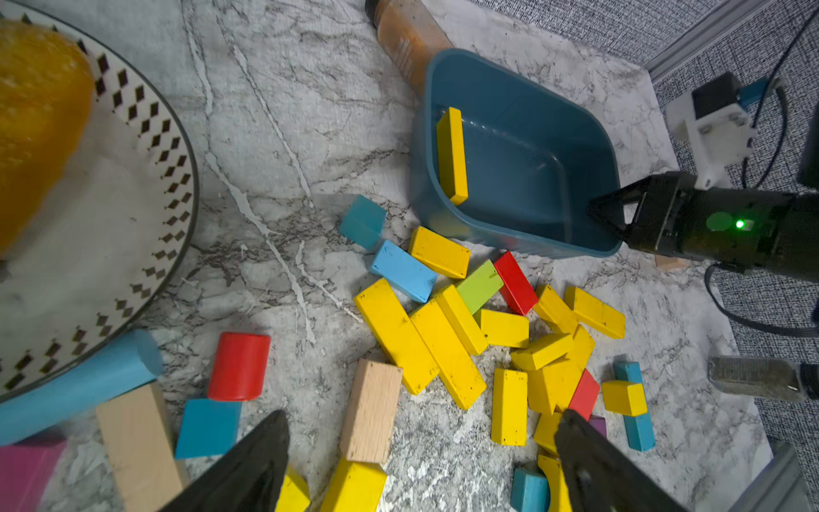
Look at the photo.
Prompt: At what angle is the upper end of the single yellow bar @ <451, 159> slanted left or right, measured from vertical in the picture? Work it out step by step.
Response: Ends: upper <447, 108>; lower <455, 205>
Result: left by 5 deg

